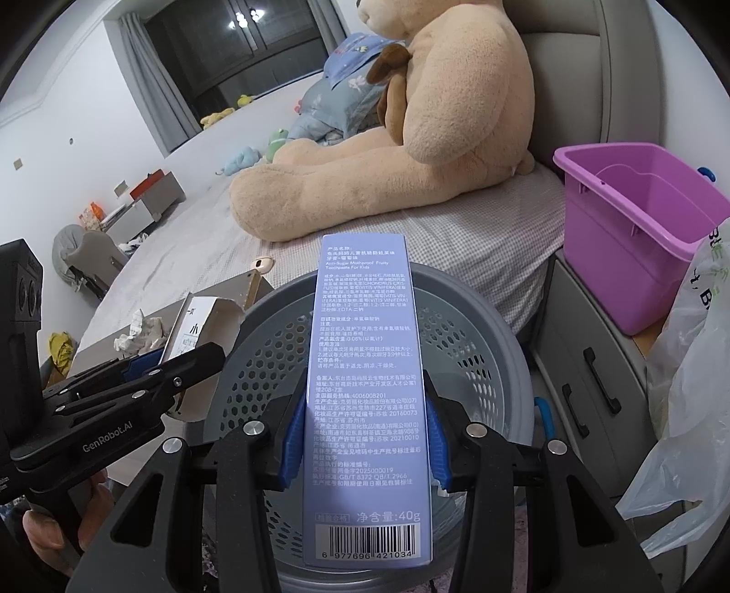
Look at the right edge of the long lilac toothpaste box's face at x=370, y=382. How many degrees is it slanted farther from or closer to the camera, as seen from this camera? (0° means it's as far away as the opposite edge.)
0°
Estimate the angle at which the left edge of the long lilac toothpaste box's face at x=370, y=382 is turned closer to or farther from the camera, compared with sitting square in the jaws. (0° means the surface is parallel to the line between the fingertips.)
1° farther
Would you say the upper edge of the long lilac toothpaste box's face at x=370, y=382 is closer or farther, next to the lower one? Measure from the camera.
farther
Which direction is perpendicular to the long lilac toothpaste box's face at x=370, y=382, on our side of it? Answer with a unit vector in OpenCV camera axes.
x=-0.02, y=-0.58, z=-0.82
